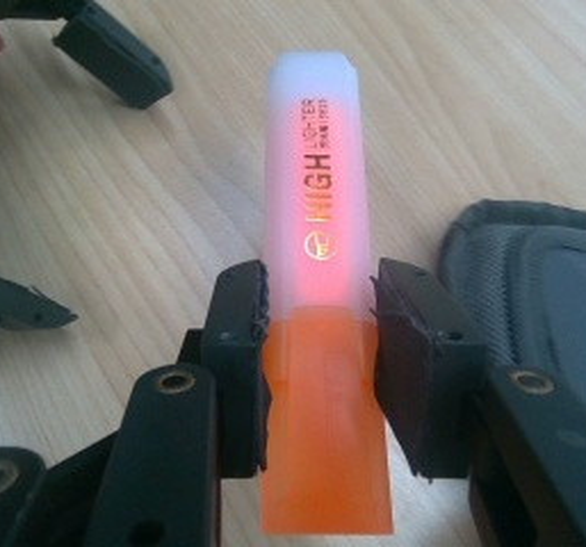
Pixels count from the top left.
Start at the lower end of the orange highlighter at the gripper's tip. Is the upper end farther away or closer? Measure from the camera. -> farther away
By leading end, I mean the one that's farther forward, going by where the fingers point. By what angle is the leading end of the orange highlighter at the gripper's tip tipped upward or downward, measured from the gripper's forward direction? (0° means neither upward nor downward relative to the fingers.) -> 49° upward
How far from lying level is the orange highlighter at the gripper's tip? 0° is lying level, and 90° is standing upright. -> 1°
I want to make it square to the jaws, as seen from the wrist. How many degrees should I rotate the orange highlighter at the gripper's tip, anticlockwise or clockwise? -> 0°
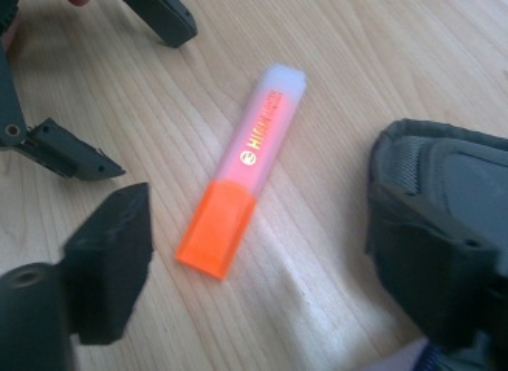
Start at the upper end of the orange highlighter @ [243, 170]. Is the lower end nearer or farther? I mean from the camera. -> nearer
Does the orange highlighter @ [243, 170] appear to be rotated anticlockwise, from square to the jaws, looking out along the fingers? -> no
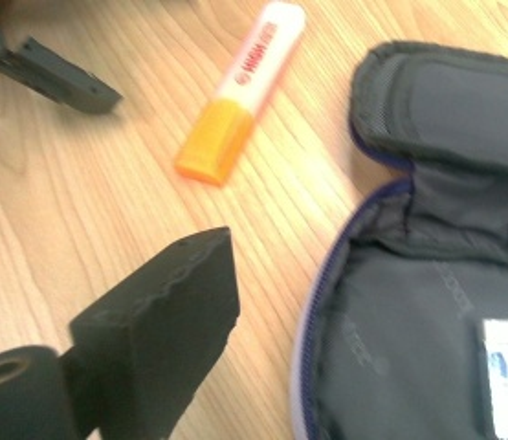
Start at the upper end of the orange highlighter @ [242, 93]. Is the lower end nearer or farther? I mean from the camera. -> nearer
